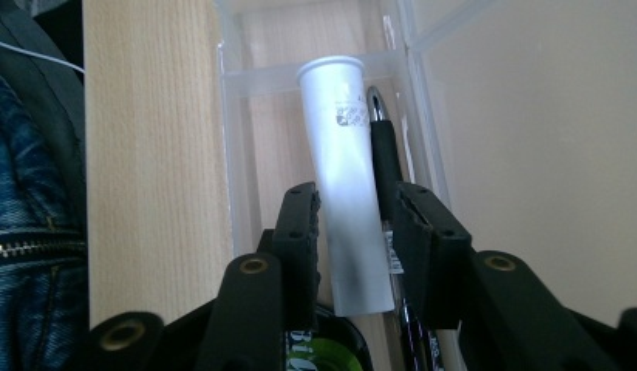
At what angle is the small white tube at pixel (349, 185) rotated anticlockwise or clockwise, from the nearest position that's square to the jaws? Anticlockwise by 8 degrees.
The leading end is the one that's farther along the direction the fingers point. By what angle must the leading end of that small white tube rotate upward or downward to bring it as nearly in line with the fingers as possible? Turn it down by 66 degrees.
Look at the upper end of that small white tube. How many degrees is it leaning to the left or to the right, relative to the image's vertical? Left by 7 degrees.
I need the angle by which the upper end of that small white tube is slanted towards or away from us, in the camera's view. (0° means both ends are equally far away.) Away by 6 degrees.
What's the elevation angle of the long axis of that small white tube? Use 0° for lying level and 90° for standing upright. 4 degrees.
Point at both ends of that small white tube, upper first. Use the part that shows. (333, 57) and (365, 313)
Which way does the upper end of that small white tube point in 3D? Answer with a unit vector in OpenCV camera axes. (-0.12, -0.99, 0.10)
